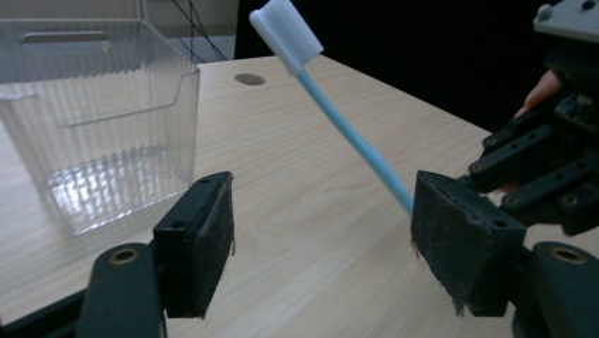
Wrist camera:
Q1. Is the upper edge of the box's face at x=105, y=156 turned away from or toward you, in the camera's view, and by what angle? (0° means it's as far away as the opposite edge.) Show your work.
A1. Normal (right, down, forward): x=0.69, y=0.55, z=-0.47
Result: 34 degrees toward

